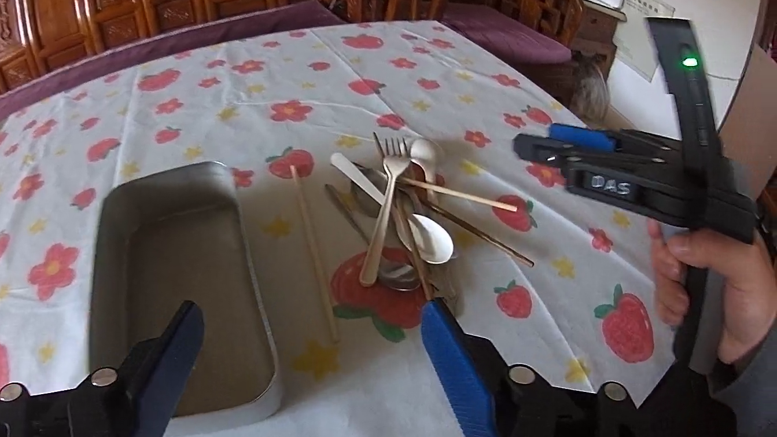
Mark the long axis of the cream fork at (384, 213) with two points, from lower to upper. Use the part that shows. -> (366, 286) and (401, 138)
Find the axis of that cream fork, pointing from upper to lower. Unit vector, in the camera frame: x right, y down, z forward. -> (-0.21, 0.88, -0.42)
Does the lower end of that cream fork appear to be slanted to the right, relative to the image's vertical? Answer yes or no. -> no
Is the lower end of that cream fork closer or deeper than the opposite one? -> closer
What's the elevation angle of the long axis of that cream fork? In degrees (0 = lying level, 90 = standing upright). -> 17°
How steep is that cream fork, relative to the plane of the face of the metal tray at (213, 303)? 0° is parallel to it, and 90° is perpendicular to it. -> 17°
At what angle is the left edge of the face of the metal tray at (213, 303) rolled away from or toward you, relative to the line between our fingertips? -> 2° away
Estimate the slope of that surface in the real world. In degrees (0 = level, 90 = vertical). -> 1°
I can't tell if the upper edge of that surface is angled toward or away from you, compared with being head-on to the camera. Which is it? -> away
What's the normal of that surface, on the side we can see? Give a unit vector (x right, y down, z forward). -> (0.14, -0.65, -0.75)
